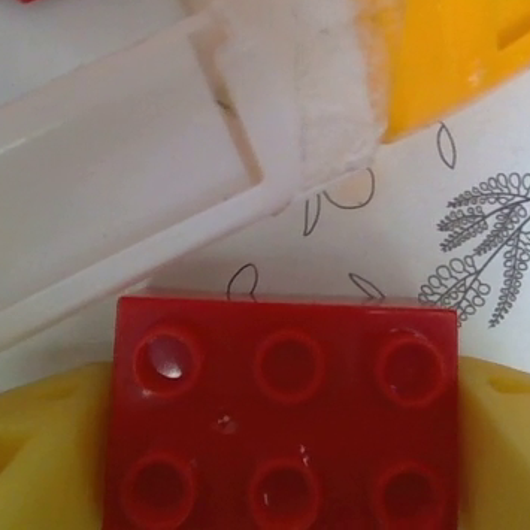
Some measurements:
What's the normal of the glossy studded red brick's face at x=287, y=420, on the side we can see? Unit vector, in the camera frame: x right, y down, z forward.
x=0.03, y=-0.01, z=-1.00
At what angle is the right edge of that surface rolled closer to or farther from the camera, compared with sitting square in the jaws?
farther by 3°
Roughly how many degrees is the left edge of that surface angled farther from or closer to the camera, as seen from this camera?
closer by 4°
